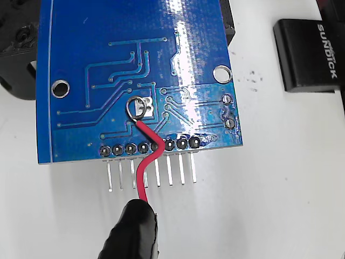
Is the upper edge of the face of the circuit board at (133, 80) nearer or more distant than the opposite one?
More distant.
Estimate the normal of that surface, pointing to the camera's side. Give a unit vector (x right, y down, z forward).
(0.07, -0.20, -0.98)
